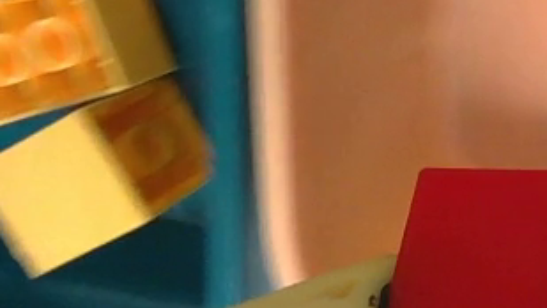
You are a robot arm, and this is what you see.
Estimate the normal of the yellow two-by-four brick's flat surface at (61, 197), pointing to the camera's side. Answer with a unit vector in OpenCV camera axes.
[-0.47, 0.38, -0.80]
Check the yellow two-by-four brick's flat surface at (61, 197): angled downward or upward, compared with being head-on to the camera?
down
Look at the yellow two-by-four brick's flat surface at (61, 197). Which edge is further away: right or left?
left
